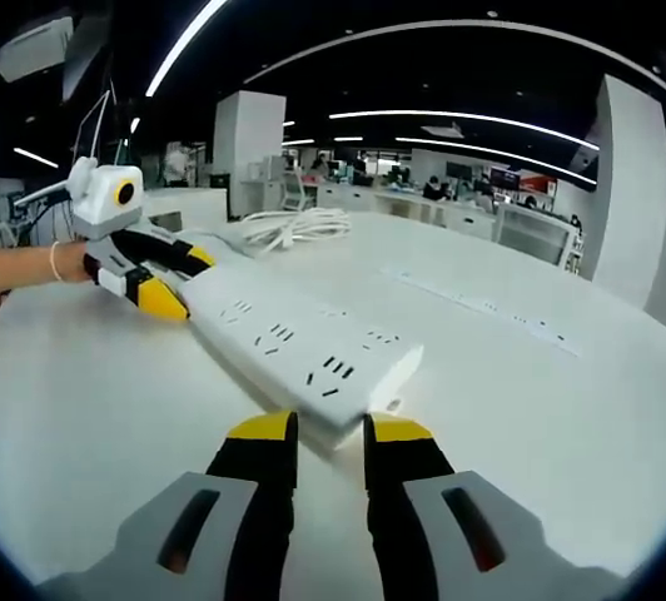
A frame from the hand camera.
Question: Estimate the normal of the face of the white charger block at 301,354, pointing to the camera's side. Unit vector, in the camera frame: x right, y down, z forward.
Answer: (-0.10, -0.78, -0.61)

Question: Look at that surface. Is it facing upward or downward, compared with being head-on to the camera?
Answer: Up

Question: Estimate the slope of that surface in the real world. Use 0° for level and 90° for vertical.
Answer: 15 degrees

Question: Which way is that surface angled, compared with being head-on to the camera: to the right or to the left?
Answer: Left

